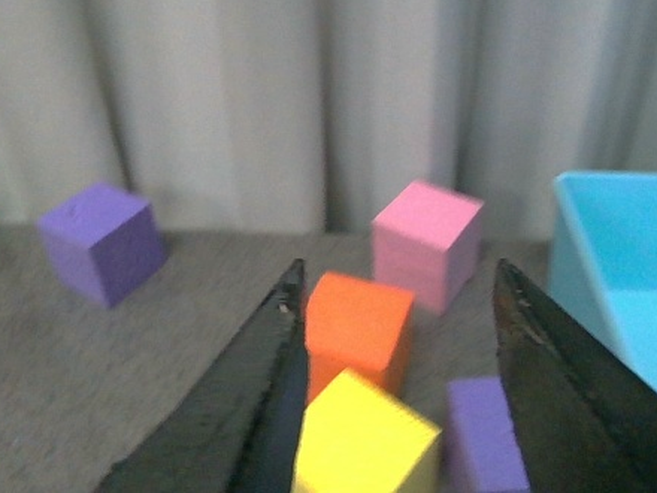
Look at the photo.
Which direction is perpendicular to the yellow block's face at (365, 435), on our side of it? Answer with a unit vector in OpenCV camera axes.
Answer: [-0.04, -0.76, -0.64]
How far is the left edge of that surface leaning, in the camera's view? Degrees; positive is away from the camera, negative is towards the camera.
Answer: 0
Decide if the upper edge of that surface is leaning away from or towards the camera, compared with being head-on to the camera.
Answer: away
